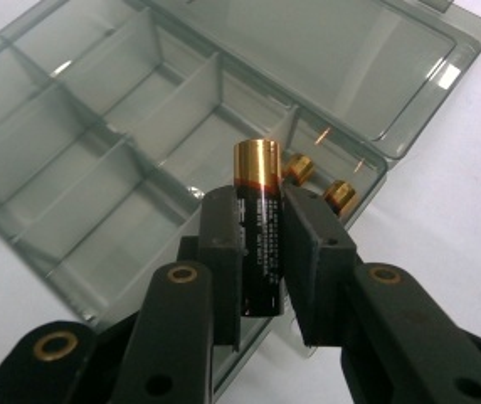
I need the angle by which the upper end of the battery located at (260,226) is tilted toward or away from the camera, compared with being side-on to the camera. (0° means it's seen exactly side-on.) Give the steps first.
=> Ends: upper (257,140); lower (263,315)
Axis, lower to upper (right, down, forward): [-0.02, -0.98, 0.17]
Result: 7 deg away
